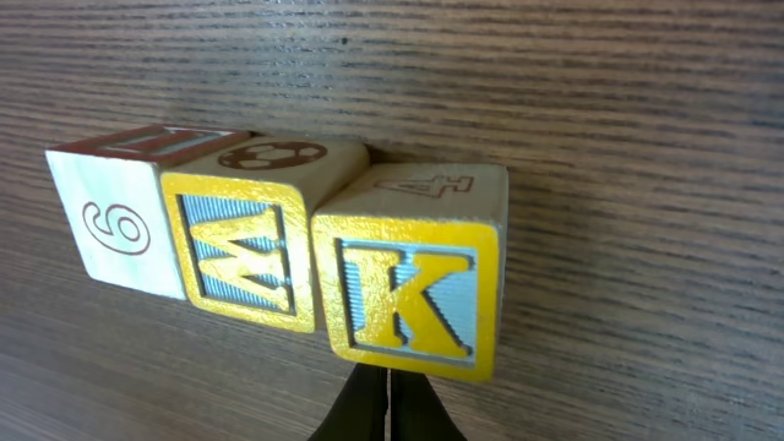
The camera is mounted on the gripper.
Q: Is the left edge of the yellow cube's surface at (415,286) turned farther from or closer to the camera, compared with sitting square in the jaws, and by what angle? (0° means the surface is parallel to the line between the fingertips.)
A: farther by 16 deg
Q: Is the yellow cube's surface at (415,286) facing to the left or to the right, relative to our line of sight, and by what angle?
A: left by 15 deg
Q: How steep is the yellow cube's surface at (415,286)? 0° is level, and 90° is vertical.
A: 2 deg
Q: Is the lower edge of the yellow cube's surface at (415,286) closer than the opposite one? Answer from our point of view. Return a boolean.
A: false
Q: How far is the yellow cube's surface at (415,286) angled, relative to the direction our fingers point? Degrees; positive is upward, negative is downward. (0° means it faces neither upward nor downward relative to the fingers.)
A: 2
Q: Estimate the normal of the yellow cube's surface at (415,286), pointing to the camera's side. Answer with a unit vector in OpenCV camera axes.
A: [-0.27, 0.37, -0.89]
